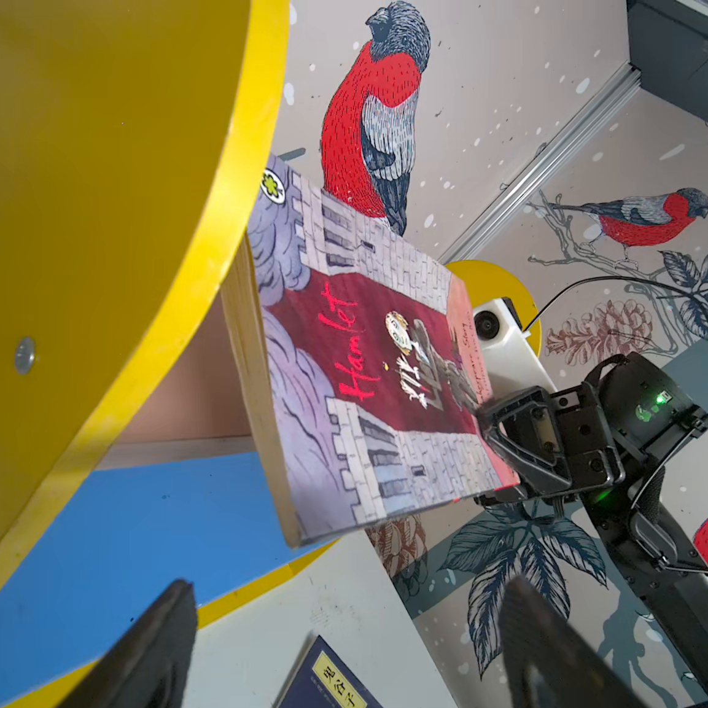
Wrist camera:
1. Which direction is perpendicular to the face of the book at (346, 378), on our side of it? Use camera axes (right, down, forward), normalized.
[0.77, -0.37, -0.52]
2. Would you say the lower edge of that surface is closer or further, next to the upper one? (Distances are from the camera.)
Closer.
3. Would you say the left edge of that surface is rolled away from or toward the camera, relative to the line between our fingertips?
Toward.
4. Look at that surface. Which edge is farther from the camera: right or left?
The right edge.
